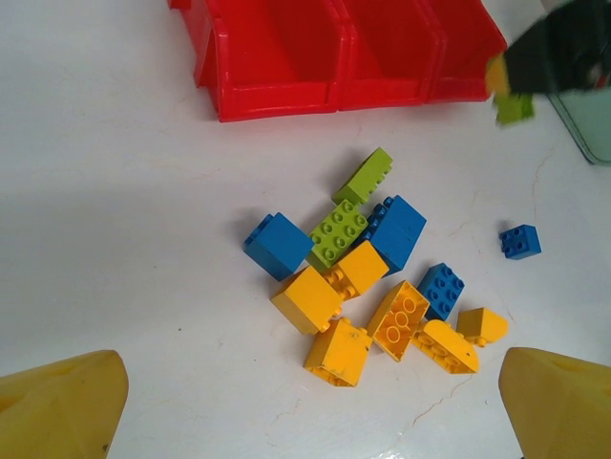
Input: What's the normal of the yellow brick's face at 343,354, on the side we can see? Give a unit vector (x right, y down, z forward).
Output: x=0.40, y=-0.34, z=-0.85
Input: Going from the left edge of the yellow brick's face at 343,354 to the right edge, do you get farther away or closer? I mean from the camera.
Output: farther away
